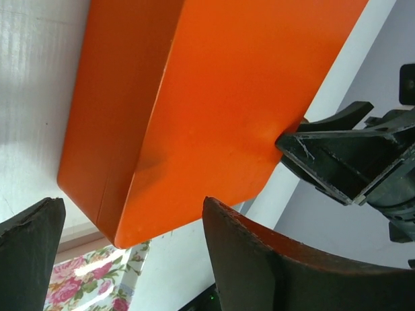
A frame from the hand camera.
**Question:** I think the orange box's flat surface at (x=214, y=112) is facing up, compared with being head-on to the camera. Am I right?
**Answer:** No

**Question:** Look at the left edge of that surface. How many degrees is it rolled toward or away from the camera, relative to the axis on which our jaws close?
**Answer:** 39° toward

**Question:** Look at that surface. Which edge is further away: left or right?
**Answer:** Right

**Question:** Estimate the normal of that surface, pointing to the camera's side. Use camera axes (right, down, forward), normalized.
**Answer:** x=0.76, y=0.46, z=-0.46

